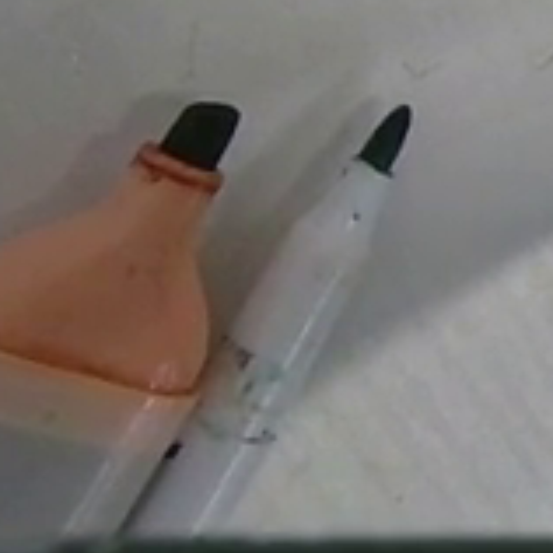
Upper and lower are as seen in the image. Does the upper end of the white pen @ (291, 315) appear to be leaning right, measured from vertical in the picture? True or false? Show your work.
Ends: upper (404, 108); lower (165, 544)
Result: true
